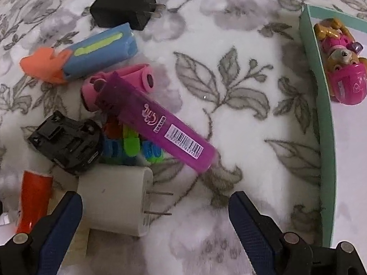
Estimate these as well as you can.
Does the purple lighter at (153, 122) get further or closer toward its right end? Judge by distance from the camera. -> further
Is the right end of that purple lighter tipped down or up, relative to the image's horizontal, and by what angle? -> down by 35 deg
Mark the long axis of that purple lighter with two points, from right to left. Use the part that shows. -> (211, 163) and (95, 82)
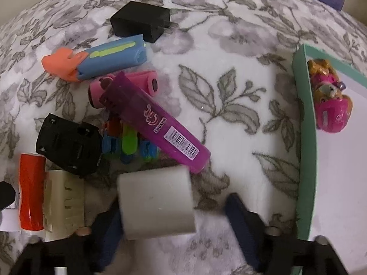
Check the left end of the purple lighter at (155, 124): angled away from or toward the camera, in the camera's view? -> toward
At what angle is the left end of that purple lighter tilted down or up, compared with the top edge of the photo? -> up by 39 deg
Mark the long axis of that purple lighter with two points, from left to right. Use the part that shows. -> (106, 84) and (205, 165)
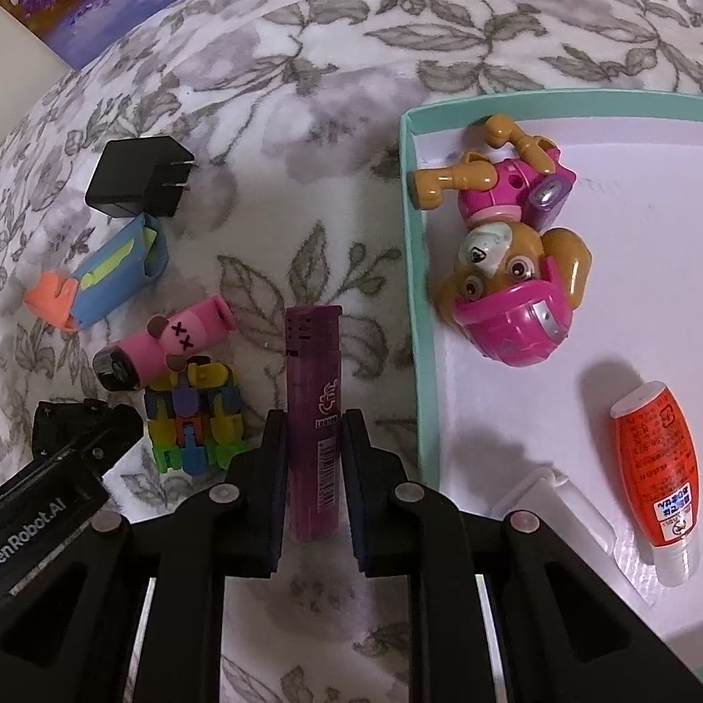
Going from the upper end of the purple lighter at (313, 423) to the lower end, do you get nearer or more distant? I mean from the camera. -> more distant
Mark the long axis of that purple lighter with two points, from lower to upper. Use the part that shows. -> (316, 541) and (310, 305)
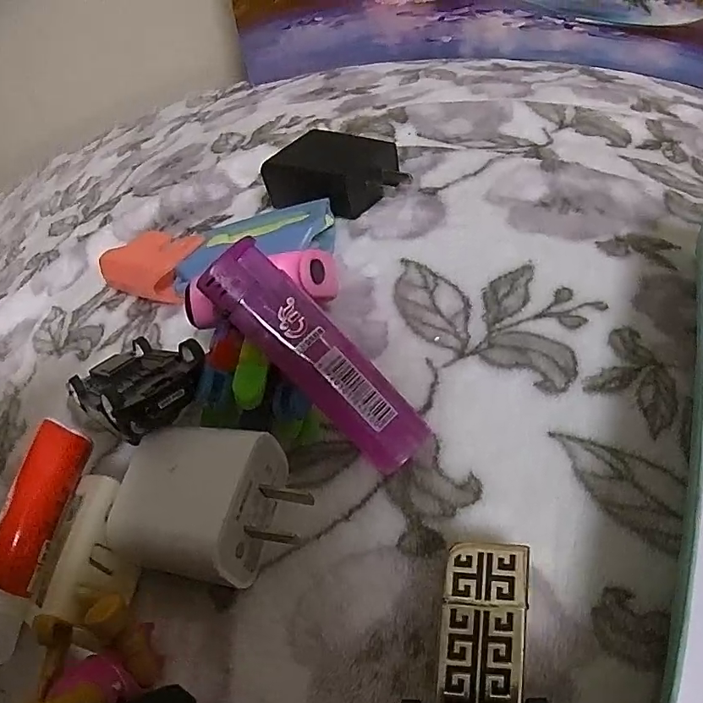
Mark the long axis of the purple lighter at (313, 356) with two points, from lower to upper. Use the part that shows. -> (408, 458) and (219, 257)
